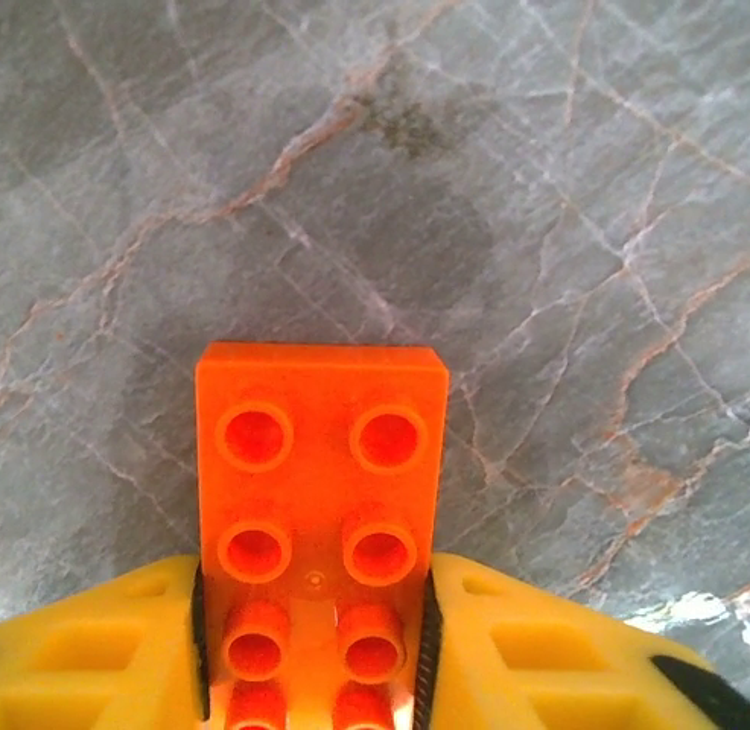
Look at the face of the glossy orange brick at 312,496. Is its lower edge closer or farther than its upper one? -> Farther.
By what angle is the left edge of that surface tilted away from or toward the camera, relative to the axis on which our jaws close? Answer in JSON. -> {"direction": "toward", "degrees": 1}
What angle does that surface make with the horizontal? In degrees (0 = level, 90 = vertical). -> 2 deg.
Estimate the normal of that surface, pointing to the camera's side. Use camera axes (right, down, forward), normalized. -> [0.10, 0.26, -0.96]
